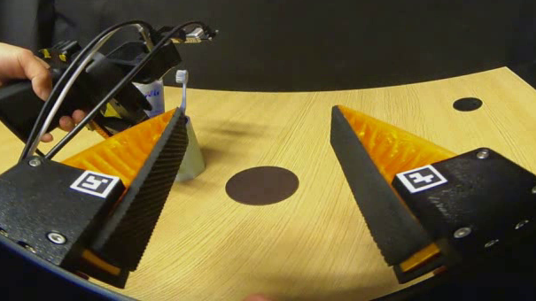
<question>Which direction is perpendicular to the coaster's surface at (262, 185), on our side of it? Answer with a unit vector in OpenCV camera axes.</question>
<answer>(-0.14, -0.78, -0.61)</answer>
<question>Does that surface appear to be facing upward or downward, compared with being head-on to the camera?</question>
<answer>Up.</answer>
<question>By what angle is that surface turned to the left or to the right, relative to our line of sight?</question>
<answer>Left by 11 deg.</answer>
